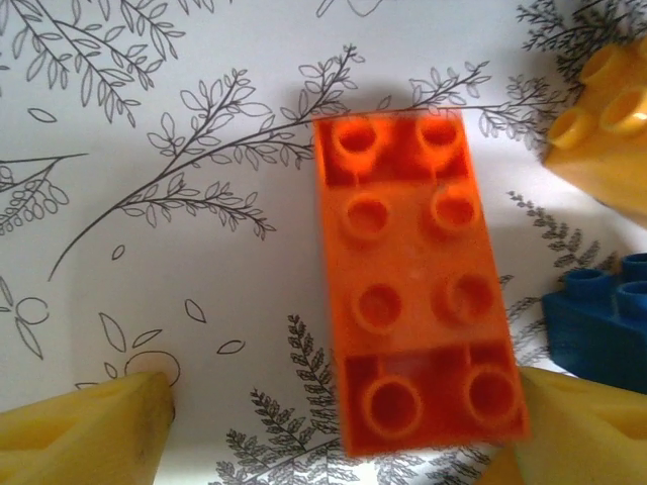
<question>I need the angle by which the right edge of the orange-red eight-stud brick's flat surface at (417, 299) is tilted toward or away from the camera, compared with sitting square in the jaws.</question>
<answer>4 degrees away from the camera</answer>
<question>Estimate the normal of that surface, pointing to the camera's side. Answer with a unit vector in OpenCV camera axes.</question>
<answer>(0.04, -0.17, -0.98)</answer>
